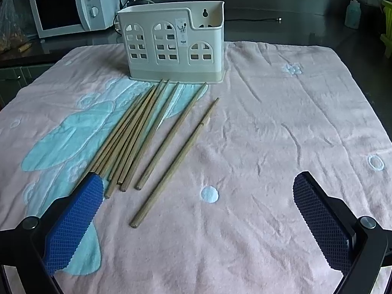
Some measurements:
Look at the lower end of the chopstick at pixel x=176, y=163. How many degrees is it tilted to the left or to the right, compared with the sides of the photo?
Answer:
33 deg left
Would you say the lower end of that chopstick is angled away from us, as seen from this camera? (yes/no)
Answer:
No
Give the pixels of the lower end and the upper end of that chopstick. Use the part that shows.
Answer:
x=132, y=227 and x=218, y=97
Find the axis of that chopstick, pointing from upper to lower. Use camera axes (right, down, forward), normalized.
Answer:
(-0.42, 0.68, -0.61)
